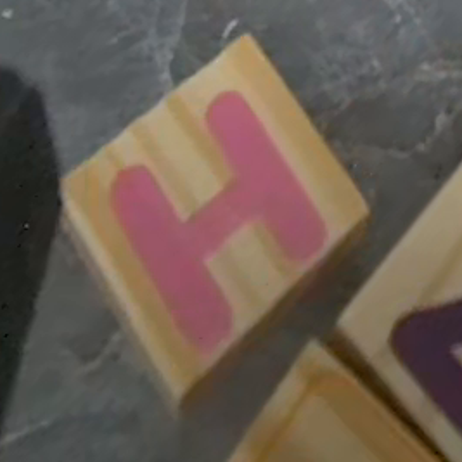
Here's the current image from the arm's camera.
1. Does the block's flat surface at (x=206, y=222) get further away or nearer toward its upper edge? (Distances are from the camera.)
Further away
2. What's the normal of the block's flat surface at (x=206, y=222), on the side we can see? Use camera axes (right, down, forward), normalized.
(-0.01, -0.29, -0.96)
